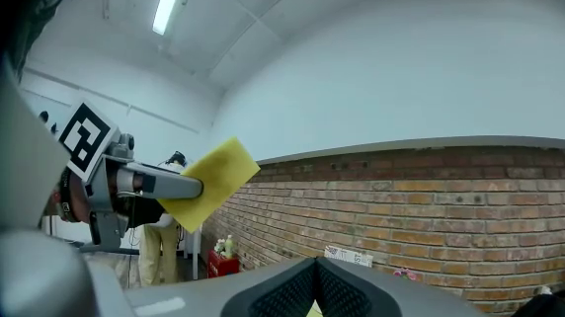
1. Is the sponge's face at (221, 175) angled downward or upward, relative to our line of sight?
Upward.
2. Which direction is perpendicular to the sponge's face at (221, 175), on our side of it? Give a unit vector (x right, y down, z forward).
x=0.43, y=-0.28, z=-0.86
